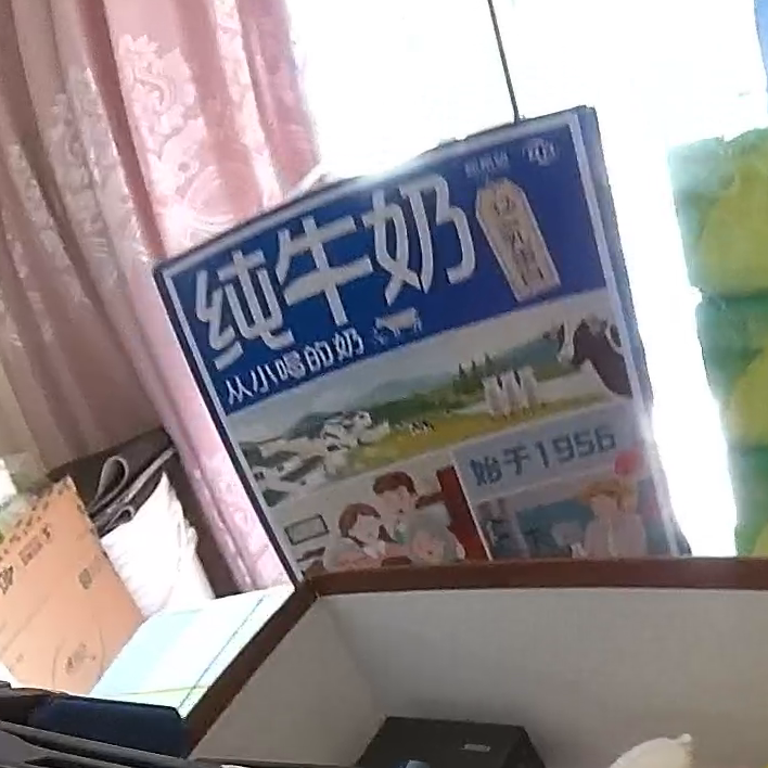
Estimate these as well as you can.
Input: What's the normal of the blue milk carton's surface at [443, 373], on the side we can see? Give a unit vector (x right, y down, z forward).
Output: [-0.21, 0.31, -0.92]
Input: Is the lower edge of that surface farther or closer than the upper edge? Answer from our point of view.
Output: Farther.
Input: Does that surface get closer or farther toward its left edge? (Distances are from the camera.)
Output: Farther.
